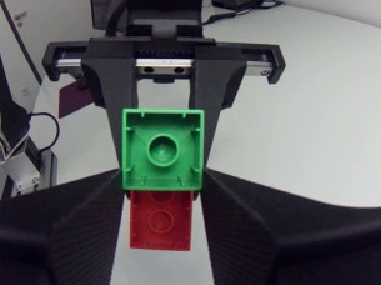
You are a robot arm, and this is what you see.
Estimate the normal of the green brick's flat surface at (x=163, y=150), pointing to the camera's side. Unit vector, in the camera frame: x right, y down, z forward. (0.11, 0.06, -0.99)
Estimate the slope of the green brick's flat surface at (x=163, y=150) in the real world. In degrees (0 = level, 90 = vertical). 58°
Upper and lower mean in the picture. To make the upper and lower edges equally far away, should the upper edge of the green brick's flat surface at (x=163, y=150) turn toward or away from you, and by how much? Turn it away from me by 5°
